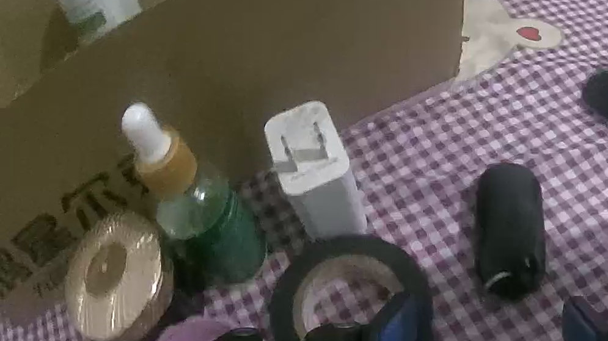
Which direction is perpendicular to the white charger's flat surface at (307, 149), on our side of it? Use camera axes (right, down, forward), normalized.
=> (-0.24, -0.56, -0.80)
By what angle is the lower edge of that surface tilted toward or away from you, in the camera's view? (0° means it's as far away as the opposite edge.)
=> 38 degrees toward.
